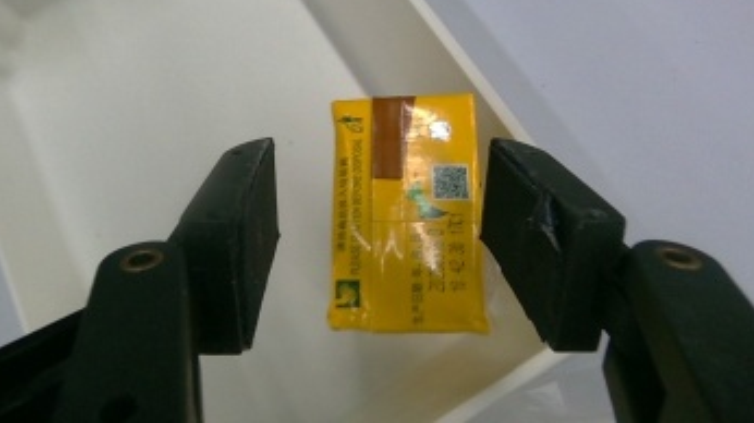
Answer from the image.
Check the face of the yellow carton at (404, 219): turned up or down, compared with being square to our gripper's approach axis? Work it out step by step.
Normal (right, down, forward): [-0.05, -0.16, -0.99]
Fingers: [-0.05, -0.41, 0.91]
Result: up
